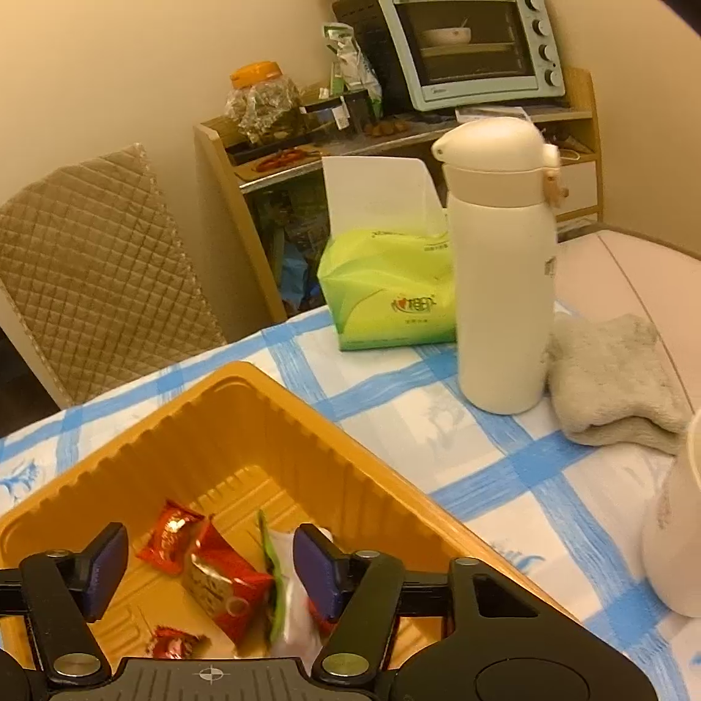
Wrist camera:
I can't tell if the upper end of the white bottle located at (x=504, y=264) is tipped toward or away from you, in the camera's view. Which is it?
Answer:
Toward me
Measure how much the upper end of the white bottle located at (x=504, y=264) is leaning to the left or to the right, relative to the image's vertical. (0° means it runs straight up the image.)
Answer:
0 deg
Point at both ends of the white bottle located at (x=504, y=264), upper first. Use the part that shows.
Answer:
(x=494, y=116) and (x=493, y=413)
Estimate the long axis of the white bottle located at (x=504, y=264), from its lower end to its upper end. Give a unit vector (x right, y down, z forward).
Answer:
[-0.13, -0.79, -0.60]
